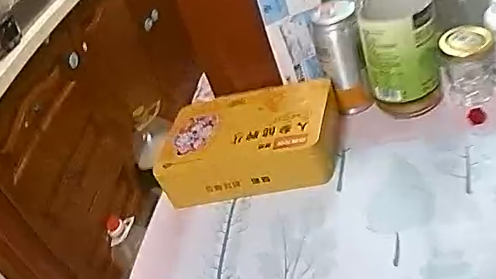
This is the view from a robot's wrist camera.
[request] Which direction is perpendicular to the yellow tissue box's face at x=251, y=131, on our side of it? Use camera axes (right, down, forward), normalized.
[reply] x=-0.36, y=-0.73, z=-0.58
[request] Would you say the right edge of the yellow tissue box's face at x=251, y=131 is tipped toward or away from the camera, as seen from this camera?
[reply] Toward.
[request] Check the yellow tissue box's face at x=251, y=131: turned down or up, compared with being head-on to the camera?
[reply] Up.
